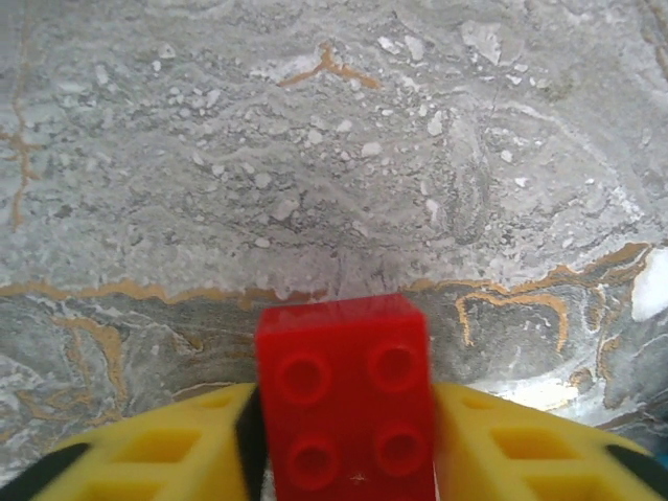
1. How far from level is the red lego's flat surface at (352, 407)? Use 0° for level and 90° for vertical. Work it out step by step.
Normal (right, down, forward): [0.06, 0.11, -0.99]
Up: [0.10, 0.11, -0.99]
Result: 2 degrees
